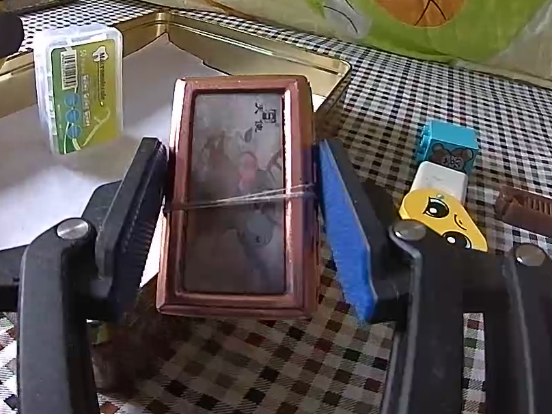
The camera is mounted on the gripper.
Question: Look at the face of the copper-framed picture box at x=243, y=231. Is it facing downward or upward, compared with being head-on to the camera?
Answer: Upward

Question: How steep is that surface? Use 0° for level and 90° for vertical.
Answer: 37 degrees

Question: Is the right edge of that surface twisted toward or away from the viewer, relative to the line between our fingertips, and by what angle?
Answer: 6 degrees toward the viewer

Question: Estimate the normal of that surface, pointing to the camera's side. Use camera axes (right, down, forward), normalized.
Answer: [-0.02, -0.20, -0.98]

